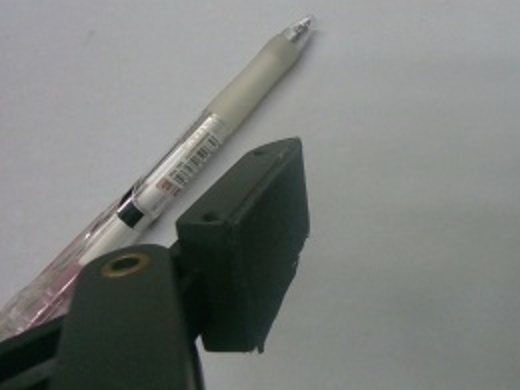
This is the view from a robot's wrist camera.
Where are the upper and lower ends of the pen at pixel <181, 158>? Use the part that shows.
<314, 22> and <2, 339>
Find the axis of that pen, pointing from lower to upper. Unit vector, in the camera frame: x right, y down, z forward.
(0.62, -0.77, 0.10)
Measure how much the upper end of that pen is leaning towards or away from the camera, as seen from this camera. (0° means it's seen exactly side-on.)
away from the camera by 5°
